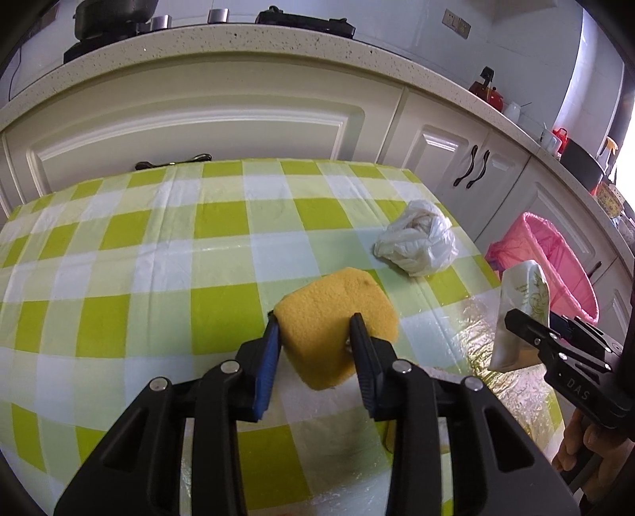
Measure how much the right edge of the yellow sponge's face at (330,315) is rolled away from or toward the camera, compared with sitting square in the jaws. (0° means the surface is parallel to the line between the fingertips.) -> 12° away from the camera
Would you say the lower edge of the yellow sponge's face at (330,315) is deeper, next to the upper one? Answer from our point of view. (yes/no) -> no
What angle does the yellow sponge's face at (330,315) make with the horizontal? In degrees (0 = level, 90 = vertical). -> 2°
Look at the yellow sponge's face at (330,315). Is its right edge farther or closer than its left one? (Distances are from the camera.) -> farther
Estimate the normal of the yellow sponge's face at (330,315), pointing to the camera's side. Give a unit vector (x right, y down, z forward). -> (0.23, -0.63, -0.74)
